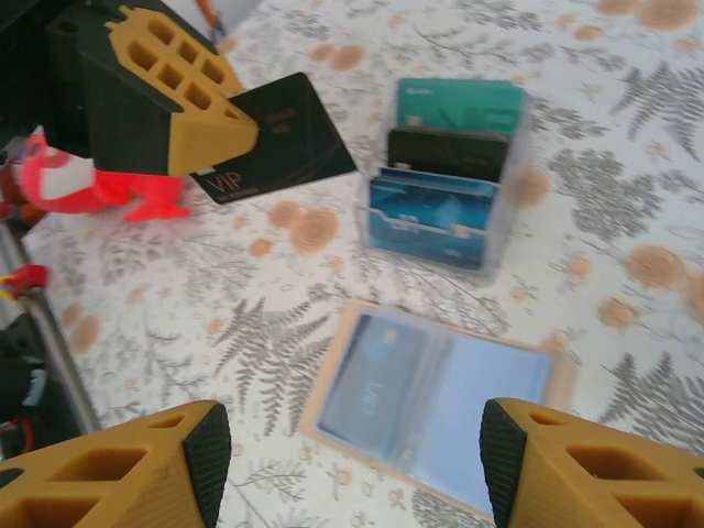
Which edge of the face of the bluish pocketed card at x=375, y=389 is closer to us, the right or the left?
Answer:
The right edge
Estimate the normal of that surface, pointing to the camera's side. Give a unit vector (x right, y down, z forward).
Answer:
[-0.38, -0.39, -0.84]
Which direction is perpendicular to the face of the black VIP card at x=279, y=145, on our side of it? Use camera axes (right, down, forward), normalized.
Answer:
[-0.11, 0.78, -0.61]
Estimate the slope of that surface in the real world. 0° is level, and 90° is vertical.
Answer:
78°
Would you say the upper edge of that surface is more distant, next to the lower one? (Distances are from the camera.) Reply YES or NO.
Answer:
NO
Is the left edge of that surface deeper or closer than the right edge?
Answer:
Deeper
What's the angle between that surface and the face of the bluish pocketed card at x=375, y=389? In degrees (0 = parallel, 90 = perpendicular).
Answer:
75°
